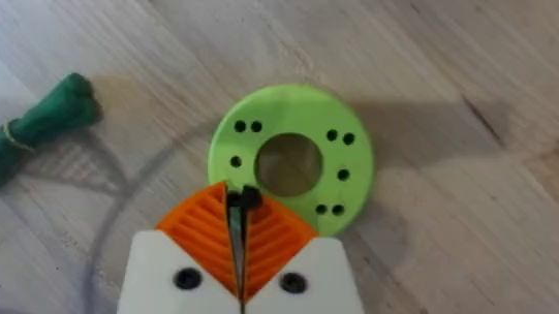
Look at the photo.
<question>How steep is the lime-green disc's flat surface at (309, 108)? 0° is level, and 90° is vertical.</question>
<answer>5°</answer>
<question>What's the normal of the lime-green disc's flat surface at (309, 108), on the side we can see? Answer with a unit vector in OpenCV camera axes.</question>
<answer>(0.01, 0.16, -0.99)</answer>
